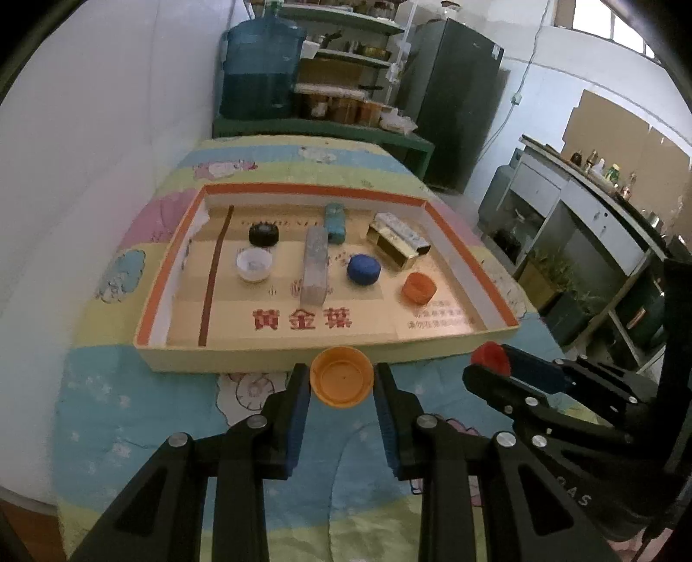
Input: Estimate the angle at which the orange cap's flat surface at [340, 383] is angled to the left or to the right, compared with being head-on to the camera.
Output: Left by 3°
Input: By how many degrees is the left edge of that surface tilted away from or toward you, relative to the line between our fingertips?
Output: Away by 3°
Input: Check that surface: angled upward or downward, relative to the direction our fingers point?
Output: Up
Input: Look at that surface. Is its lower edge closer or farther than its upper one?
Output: Closer
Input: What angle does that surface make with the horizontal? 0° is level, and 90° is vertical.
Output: 21°
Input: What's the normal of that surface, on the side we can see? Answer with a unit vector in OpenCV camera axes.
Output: x=-0.03, y=-0.51, z=-0.86
